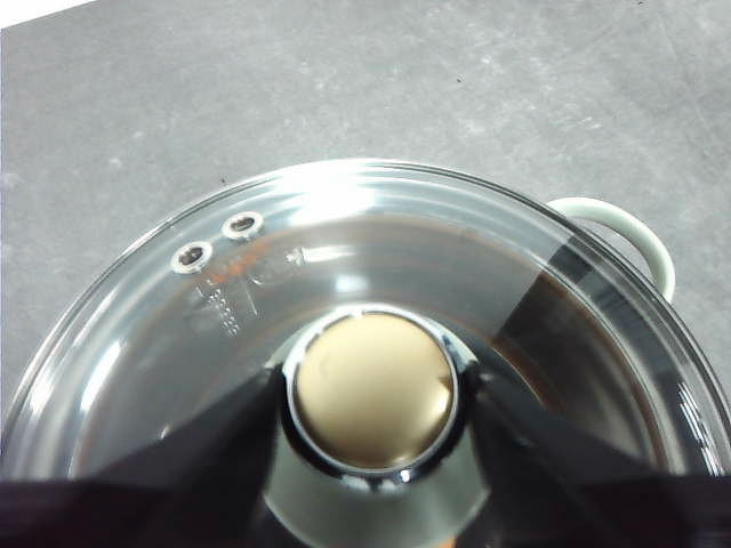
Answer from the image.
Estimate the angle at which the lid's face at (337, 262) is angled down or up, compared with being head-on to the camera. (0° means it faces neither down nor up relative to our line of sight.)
19° up
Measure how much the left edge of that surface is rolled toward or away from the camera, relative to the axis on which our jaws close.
0°
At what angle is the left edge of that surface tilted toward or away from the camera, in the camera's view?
5° away
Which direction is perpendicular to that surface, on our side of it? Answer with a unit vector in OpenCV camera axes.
[-0.02, -0.30, -0.95]
